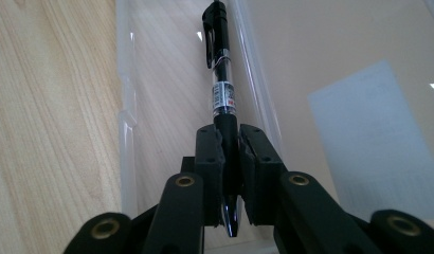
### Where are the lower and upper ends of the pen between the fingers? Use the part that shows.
(237, 236) and (214, 0)

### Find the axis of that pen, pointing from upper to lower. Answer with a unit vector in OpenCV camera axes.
(0.07, 0.93, -0.37)

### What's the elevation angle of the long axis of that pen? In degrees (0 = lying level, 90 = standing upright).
4 degrees

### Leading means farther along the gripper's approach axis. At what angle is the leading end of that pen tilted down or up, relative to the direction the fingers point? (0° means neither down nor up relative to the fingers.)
Up by 50 degrees

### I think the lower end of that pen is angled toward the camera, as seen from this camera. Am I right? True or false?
True

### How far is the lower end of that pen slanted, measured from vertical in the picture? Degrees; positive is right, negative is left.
6

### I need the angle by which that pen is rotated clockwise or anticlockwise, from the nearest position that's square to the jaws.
Anticlockwise by 5 degrees

